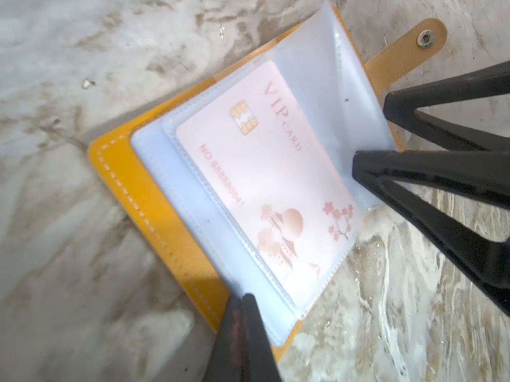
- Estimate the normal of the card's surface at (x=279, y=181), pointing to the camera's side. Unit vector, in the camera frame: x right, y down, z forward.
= (0.52, -0.06, -0.85)
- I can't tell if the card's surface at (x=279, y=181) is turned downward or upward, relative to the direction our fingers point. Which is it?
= Upward.
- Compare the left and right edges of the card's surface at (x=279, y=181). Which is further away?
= The right edge.
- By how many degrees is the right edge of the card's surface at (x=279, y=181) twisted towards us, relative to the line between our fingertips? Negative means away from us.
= -28
